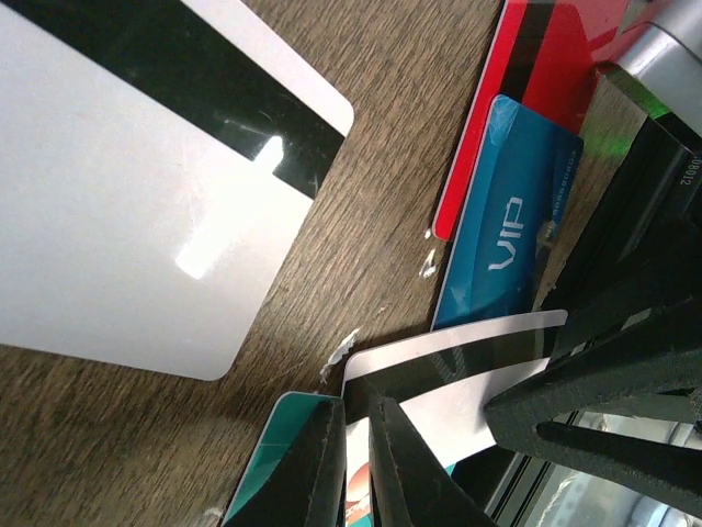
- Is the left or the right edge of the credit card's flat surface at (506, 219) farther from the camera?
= right
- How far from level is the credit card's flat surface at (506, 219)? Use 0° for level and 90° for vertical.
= 1°
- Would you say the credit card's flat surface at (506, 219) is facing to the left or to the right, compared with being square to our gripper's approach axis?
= right
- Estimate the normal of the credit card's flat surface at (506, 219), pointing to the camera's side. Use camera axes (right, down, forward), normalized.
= x=0.63, y=0.29, z=-0.72
